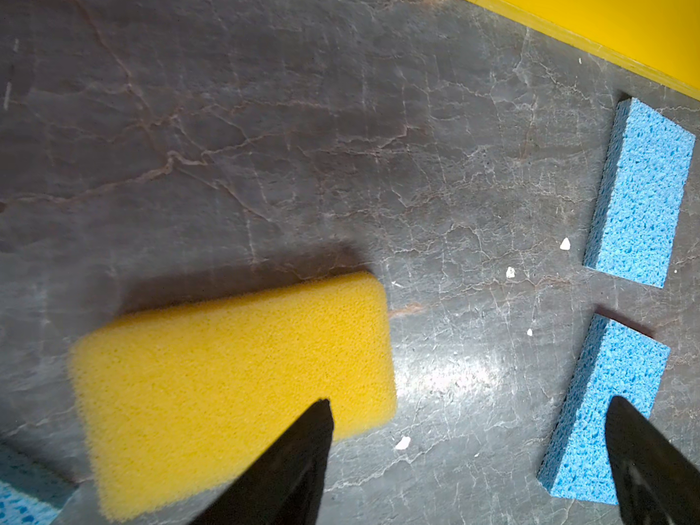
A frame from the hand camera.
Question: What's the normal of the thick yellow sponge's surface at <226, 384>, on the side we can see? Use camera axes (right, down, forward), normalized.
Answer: (0.09, 0.14, -0.99)

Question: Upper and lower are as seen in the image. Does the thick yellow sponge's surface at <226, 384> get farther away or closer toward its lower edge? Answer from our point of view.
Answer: farther away

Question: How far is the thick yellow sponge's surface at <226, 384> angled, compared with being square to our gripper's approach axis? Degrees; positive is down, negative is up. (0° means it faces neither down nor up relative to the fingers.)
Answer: -24

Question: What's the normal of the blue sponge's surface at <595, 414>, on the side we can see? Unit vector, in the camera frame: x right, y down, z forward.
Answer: (0.08, 0.16, -0.98)

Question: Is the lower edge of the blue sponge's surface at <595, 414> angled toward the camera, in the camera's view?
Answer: nope

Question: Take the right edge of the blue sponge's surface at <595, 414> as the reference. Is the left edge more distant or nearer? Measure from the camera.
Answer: nearer

